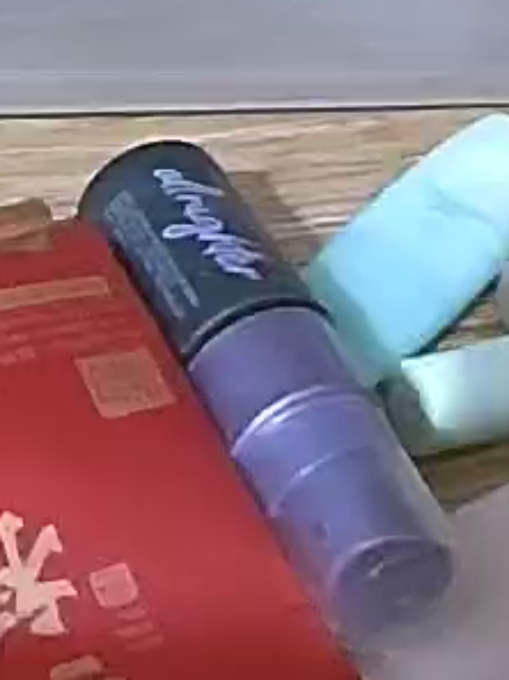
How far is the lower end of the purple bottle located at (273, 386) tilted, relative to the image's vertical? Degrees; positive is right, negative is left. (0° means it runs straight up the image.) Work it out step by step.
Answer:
Ends: lower (406, 627); upper (139, 143)
Result: 29
